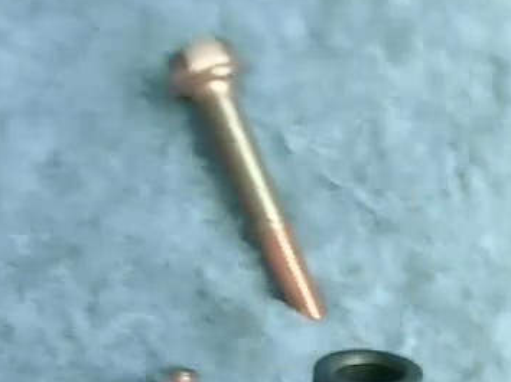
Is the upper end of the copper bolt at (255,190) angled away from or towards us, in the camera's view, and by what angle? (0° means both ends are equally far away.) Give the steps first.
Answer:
Ends: upper (192,42); lower (311,321)
Axis, lower to upper (right, down, forward): x=-0.37, y=-0.92, z=-0.11
Result: 7° towards us.
